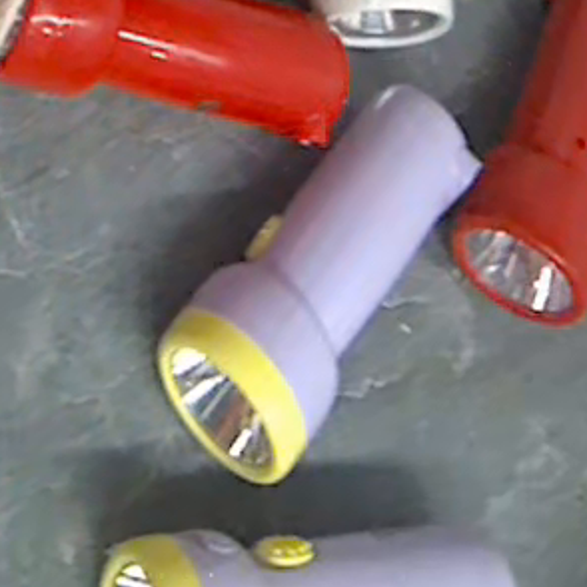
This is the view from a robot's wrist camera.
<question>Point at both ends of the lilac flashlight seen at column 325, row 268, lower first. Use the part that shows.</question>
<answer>column 202, row 444 and column 439, row 104</answer>
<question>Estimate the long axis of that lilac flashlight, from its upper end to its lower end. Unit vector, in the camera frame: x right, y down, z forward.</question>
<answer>[-0.55, 0.64, -0.54]</answer>
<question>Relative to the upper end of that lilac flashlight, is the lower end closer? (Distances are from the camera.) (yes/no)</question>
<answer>Yes.</answer>
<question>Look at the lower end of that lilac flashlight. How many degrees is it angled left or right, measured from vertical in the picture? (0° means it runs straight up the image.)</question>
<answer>Left by 35 deg.</answer>
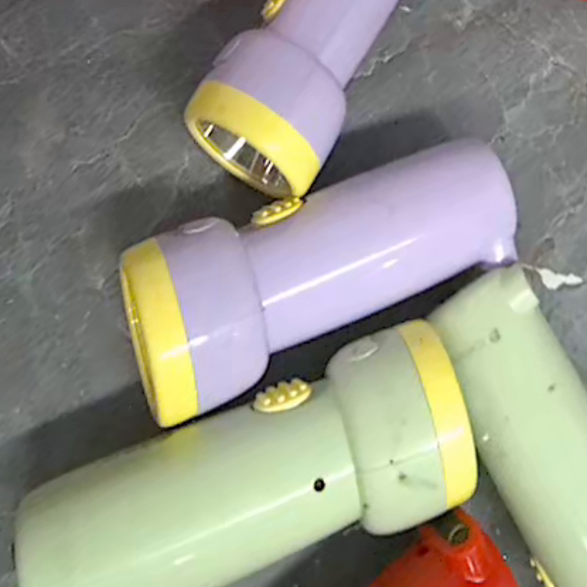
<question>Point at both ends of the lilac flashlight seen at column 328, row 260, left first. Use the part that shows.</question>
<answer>column 134, row 347 and column 508, row 180</answer>
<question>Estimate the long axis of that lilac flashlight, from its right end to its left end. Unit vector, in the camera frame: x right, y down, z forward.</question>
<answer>[-0.90, 0.33, -0.27]</answer>
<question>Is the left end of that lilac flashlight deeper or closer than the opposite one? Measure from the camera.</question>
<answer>Closer.</answer>
